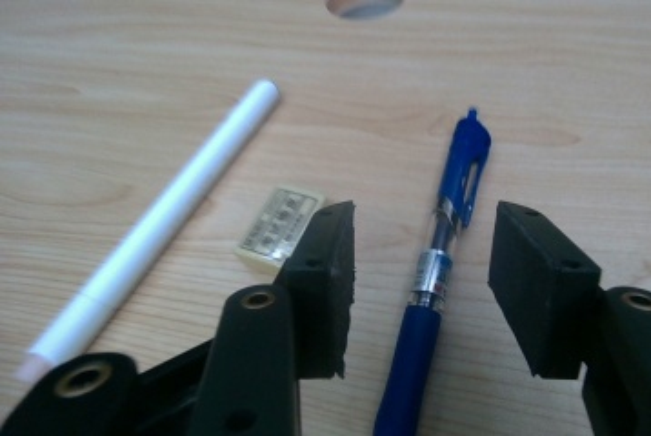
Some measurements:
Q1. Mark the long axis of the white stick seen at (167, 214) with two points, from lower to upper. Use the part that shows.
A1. (29, 383) and (274, 83)

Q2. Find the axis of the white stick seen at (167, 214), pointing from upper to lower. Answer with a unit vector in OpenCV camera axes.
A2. (-0.44, 0.79, -0.43)

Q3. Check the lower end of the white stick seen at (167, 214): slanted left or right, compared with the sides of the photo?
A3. Left.

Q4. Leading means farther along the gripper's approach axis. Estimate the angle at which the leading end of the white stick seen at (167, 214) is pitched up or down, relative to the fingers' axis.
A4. Up by 41 degrees.

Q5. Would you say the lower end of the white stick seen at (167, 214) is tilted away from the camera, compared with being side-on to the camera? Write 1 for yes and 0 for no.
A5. 0

